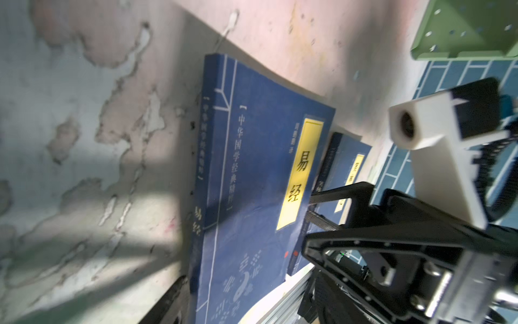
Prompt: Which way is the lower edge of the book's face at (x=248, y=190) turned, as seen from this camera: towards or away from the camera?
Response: Away from the camera

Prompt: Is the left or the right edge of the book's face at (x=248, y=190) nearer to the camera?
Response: The left edge

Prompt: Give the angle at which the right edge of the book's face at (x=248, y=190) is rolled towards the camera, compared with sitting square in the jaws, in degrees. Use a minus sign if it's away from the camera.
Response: -44

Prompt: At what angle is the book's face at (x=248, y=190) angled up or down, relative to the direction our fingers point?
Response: 2 degrees down

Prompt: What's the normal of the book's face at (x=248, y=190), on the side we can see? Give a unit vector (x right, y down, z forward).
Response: x=0.72, y=0.30, z=-0.63

